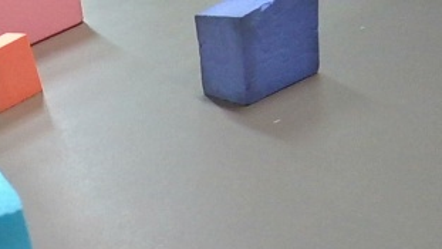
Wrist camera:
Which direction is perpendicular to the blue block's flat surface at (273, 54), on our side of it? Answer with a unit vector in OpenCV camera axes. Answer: x=0.53, y=0.28, z=-0.80
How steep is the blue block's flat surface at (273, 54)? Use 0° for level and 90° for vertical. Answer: 88 deg.
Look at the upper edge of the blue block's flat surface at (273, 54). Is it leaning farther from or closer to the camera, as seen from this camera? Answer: Closer.
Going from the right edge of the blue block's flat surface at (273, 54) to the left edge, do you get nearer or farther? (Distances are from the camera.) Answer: Nearer.
